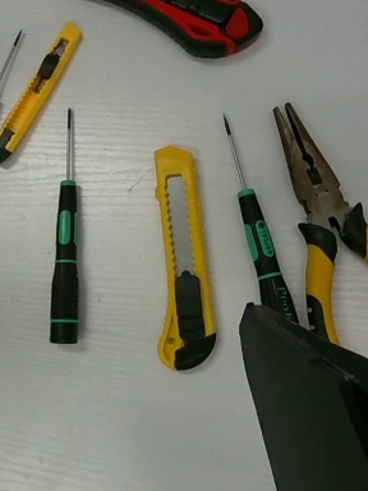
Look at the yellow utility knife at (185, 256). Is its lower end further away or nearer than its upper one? nearer
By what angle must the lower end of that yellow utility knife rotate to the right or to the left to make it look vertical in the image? turn it 4 degrees left
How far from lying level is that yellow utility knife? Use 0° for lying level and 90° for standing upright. 2 degrees
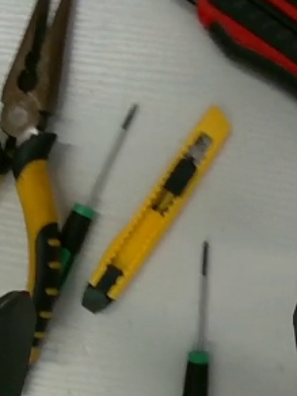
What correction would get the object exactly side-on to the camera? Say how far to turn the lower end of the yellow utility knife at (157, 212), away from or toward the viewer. turn it 4 degrees toward the viewer
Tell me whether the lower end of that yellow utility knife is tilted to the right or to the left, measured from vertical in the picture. left
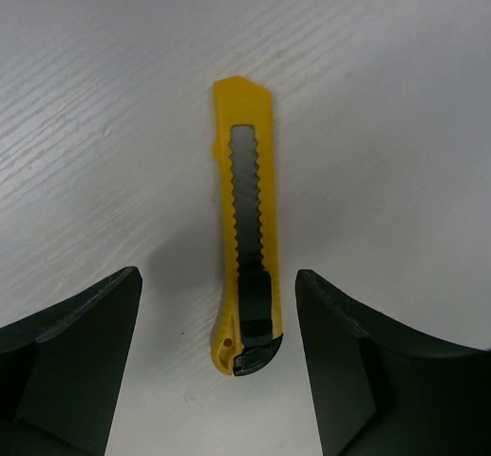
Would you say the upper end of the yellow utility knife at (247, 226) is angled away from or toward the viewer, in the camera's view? toward
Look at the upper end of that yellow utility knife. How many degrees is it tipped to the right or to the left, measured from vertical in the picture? 2 degrees left
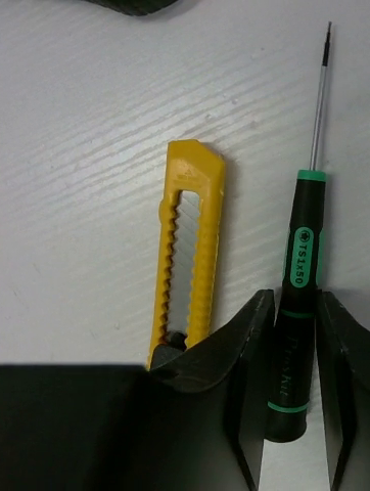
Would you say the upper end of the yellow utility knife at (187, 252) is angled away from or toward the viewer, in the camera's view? toward
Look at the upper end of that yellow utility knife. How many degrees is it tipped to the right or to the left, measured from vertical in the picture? 5 degrees right
